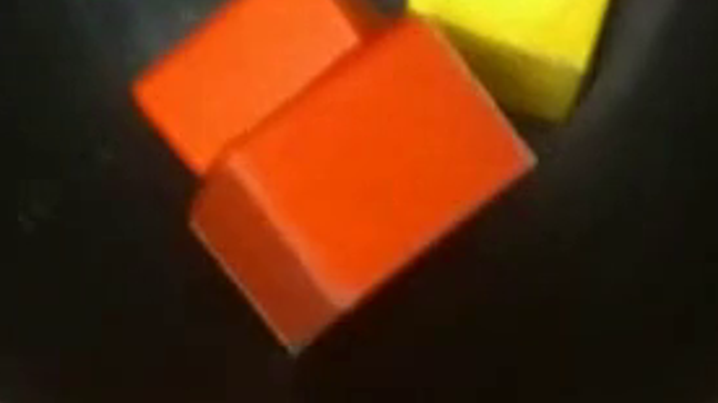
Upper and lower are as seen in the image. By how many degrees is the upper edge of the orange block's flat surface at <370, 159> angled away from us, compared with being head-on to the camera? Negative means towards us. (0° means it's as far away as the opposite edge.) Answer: 7
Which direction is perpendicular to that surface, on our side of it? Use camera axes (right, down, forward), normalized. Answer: (-0.01, -0.10, -0.99)
